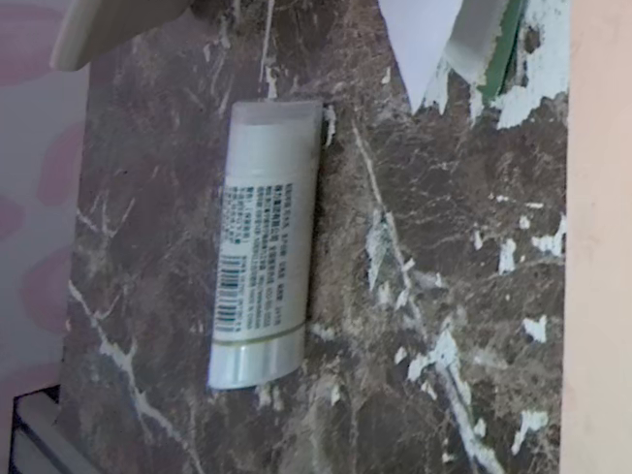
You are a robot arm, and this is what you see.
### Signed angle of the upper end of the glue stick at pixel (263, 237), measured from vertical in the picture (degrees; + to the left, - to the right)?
-5

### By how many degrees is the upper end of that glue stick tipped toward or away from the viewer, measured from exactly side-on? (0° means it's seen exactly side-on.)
toward the viewer by 13 degrees

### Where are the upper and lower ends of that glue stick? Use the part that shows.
(274, 100) and (250, 386)

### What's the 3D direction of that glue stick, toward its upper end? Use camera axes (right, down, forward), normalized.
[-0.03, -0.97, -0.22]

